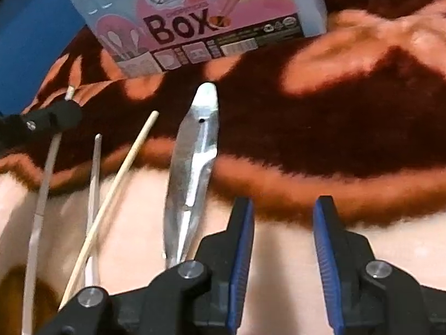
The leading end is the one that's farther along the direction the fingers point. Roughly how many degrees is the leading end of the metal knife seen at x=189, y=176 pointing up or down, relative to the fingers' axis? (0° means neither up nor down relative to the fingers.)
36 degrees up
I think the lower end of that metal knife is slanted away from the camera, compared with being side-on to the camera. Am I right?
no
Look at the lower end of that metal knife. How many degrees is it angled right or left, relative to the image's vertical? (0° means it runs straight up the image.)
10 degrees left
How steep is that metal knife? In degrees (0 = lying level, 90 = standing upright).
3 degrees
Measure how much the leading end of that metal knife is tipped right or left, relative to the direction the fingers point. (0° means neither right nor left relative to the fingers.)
1 degree right
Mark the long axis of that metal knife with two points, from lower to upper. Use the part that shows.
x=175, y=270 and x=208, y=82
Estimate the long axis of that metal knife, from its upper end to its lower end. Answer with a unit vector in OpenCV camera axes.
(-0.11, 0.86, -0.50)
